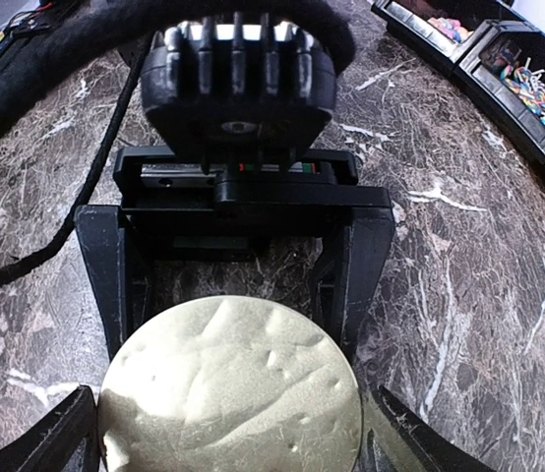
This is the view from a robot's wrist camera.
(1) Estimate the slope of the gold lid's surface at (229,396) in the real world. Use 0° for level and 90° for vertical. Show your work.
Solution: Normal (right, down, forward): x=0.10, y=-0.48, z=-0.87
Up: x=0.12, y=-0.46, z=-0.88
Result: 2 deg
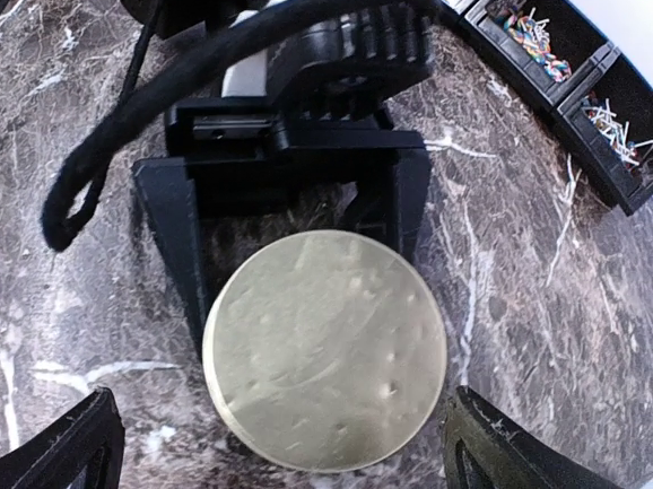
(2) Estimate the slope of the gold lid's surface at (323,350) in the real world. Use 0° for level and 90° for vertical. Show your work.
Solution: Normal (right, down, forward): x=0.30, y=-0.36, z=-0.88
Up: x=0.29, y=-0.38, z=-0.88
Result: 1 deg
